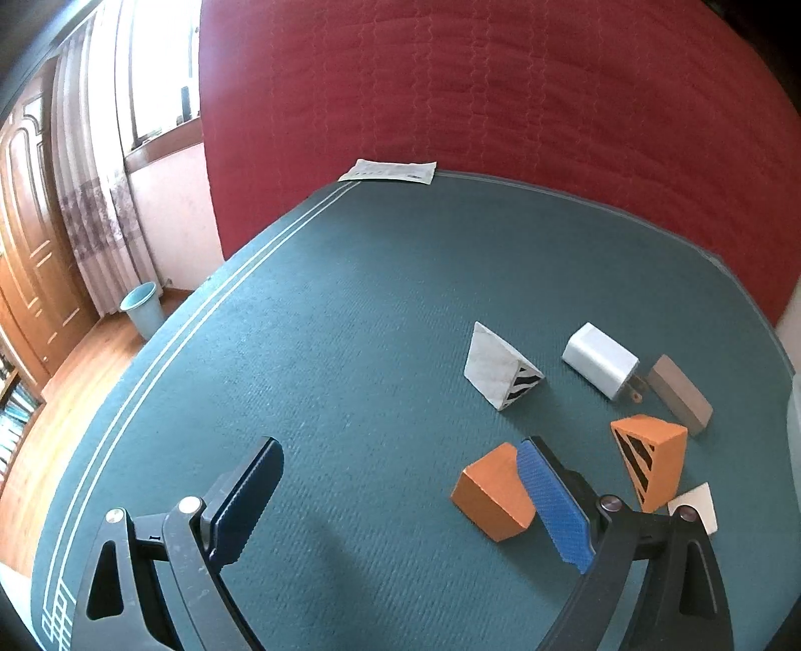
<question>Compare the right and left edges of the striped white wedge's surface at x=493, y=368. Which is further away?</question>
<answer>the left edge</answer>
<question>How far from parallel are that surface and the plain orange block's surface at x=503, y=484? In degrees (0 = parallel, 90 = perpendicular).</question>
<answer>79 degrees</answer>
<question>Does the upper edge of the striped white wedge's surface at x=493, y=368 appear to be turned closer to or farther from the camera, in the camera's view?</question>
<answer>closer to the camera</answer>
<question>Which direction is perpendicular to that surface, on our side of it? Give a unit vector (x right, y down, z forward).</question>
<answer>[-0.86, 0.33, -0.39]</answer>
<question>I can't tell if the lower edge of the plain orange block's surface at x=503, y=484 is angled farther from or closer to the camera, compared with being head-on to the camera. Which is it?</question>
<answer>closer to the camera</answer>
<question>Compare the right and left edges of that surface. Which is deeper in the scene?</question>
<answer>the right edge</answer>
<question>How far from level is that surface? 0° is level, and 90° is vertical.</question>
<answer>12 degrees</answer>
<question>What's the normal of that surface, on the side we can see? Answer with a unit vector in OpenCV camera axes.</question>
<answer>[0.15, -0.81, -0.56]</answer>
